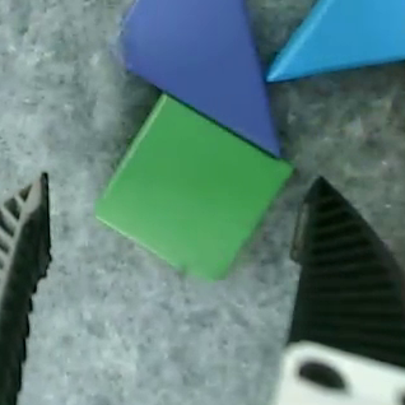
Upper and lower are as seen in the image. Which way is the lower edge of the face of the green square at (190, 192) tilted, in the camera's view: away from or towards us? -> Away
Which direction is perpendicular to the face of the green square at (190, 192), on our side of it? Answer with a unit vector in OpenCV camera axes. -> x=0.05, y=0.29, z=-0.95
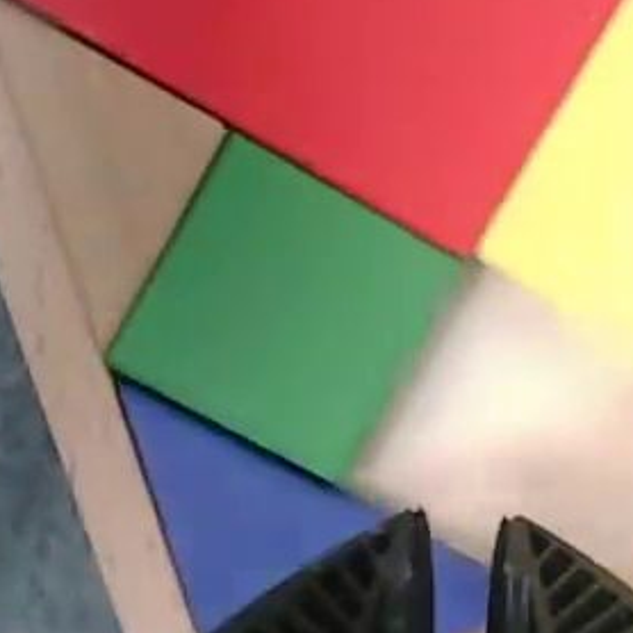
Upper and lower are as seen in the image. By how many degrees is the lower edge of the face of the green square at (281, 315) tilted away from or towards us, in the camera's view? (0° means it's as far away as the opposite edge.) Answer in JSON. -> {"direction": "away", "degrees": 6}
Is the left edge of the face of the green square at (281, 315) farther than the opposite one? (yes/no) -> Yes
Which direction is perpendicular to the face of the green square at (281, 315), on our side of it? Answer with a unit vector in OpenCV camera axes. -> x=-0.11, y=0.11, z=-0.99
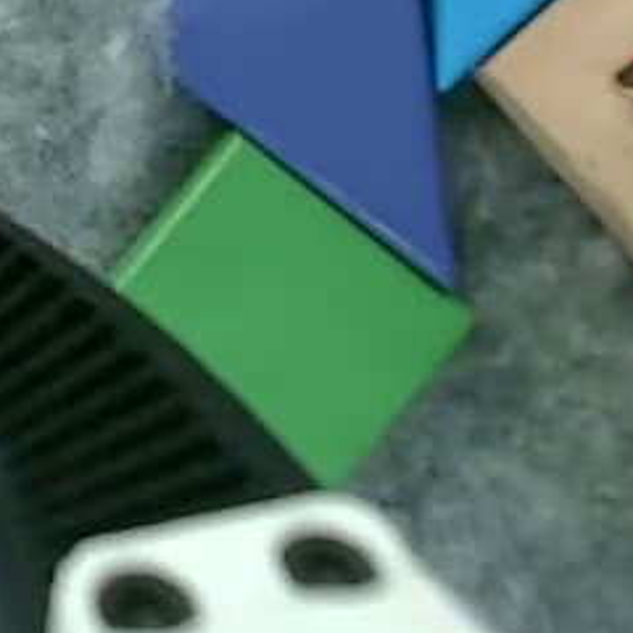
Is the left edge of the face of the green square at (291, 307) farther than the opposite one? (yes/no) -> No
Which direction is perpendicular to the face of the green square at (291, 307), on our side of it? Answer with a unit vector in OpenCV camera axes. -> x=0.19, y=0.22, z=-0.96
